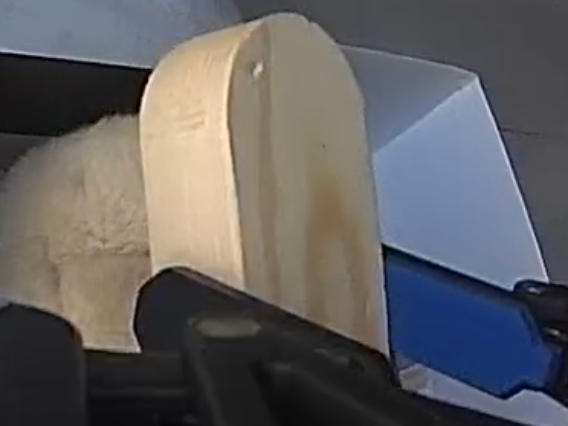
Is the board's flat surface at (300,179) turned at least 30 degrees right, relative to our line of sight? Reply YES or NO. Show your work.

Normal (right, down, forward): [0.74, -0.10, -0.66]
Result: YES

